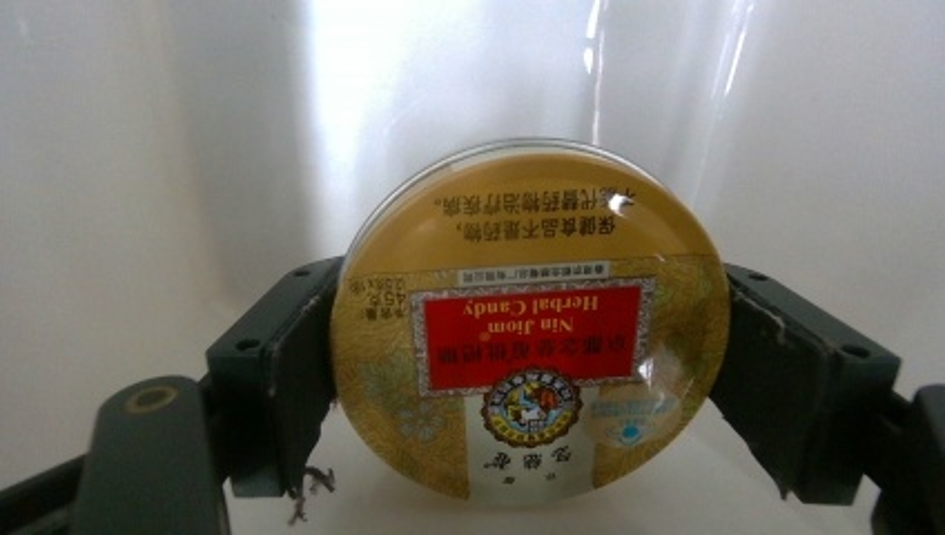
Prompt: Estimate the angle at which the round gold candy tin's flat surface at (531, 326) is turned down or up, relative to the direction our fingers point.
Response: down by 2°

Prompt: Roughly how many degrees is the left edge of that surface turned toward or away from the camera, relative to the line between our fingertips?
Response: toward by 3°

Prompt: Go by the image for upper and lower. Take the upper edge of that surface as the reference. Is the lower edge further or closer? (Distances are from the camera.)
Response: further

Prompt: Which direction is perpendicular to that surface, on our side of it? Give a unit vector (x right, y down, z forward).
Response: [0.05, 0.35, -0.94]

